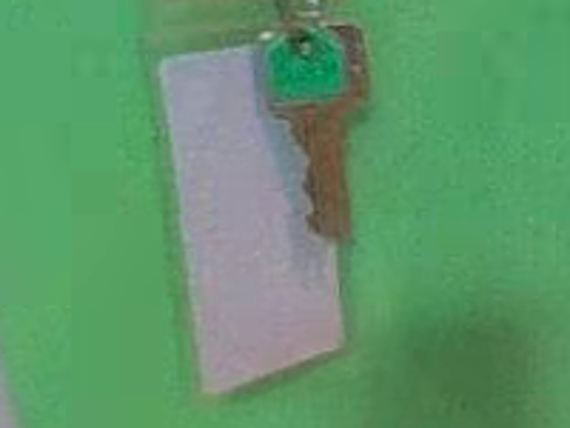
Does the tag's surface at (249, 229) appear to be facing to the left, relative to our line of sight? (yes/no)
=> No.
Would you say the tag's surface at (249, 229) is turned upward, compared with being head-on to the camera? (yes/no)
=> No.
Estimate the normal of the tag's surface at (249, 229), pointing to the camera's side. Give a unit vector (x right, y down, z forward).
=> [0.50, 0.19, -0.85]
